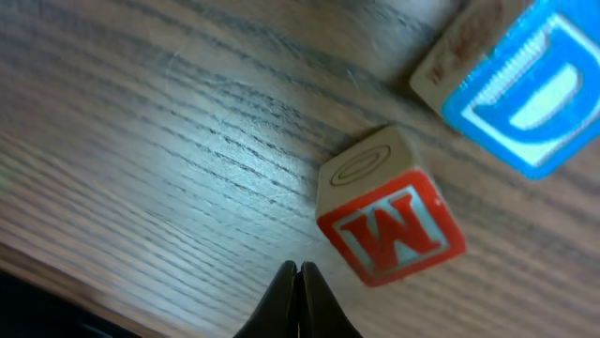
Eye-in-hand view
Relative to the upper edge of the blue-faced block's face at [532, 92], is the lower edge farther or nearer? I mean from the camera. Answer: farther
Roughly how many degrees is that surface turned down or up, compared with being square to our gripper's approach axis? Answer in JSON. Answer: {"direction": "down", "degrees": 2}
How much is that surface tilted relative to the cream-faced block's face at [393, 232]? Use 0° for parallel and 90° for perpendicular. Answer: 1 degree
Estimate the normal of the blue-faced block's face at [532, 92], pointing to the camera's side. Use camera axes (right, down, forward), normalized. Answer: (-0.14, 0.44, -0.89)
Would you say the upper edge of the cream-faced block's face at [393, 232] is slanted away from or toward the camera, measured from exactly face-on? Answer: toward
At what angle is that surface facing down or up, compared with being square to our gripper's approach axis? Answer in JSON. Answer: {"direction": "down", "degrees": 2}
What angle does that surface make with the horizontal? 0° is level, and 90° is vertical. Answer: 1 degree
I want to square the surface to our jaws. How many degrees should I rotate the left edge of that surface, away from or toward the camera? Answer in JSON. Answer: {"turn": "toward", "degrees": 7}
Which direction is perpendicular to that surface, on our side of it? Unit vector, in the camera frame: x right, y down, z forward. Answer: (-0.13, 0.45, -0.88)
